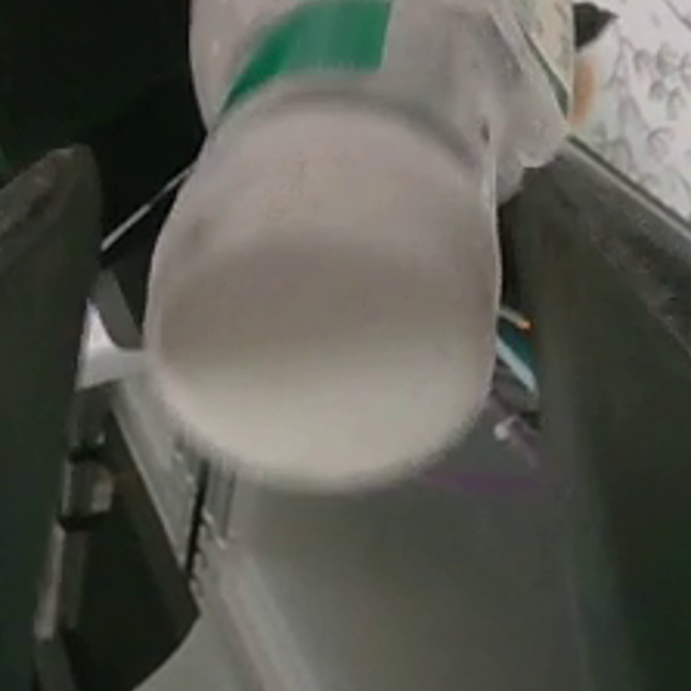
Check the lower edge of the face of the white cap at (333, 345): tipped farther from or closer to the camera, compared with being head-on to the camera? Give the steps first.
Normal (right, down, forward): (-0.13, 0.36, -0.92)
Result: Farther from the camera
